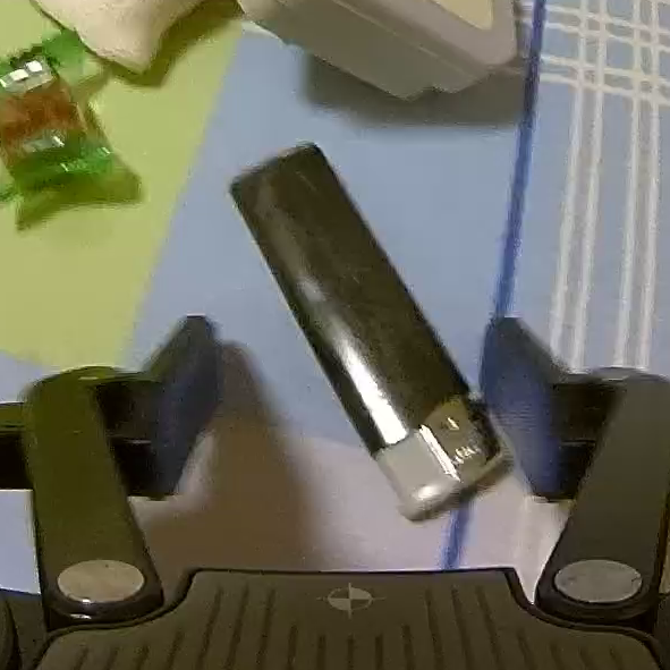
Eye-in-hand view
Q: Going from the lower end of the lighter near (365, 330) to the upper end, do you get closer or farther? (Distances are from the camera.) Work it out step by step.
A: Ends: upper (265, 160); lower (467, 498)
Axis, lower to upper (right, down, forward): (-0.47, -0.82, 0.32)
Result: farther
